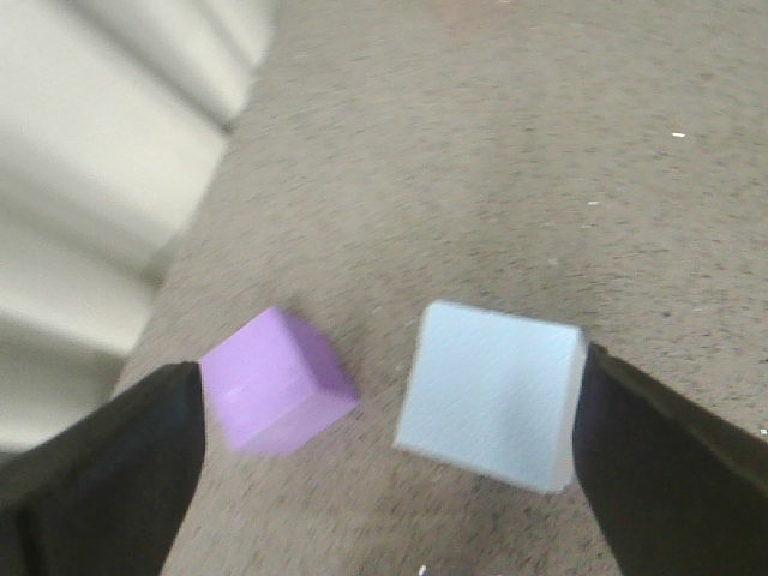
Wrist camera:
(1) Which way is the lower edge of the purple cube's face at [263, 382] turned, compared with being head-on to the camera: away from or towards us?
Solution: Towards us
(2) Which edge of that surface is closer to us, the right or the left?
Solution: The right edge
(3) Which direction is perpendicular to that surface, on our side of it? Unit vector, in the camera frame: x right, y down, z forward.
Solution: (-0.32, -0.30, -0.90)
